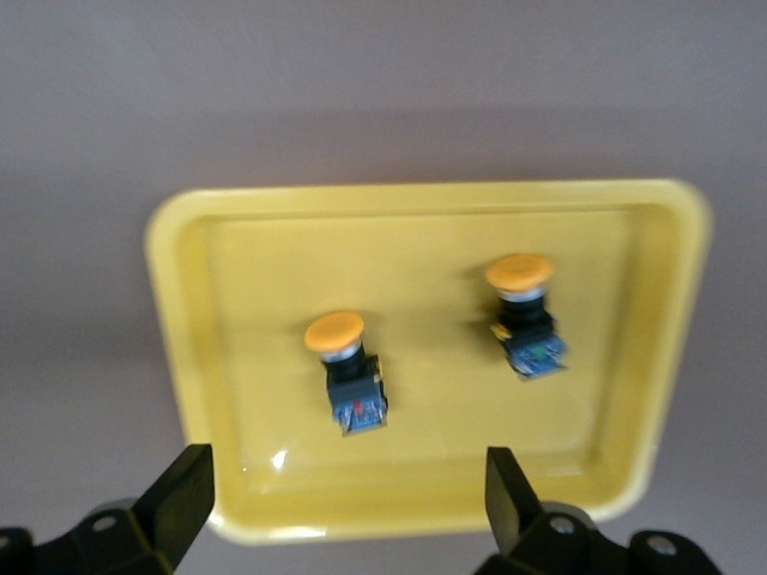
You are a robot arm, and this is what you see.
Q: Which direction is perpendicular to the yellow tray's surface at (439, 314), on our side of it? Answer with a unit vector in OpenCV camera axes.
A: (0.05, 0.34, -0.94)
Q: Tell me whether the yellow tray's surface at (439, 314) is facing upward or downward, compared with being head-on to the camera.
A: down
